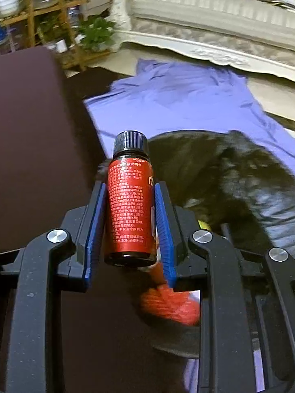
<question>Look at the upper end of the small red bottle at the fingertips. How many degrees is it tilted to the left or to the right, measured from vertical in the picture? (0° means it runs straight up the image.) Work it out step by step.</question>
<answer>Ends: upper <131, 130>; lower <131, 267>
Result: 0°</answer>
